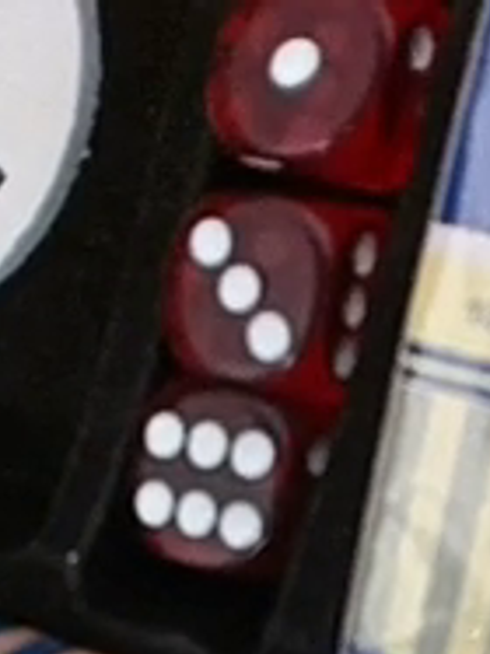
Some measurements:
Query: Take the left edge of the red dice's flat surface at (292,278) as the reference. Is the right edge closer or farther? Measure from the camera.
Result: closer
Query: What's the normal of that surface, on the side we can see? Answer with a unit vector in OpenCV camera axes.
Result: [-0.47, -0.05, -0.88]
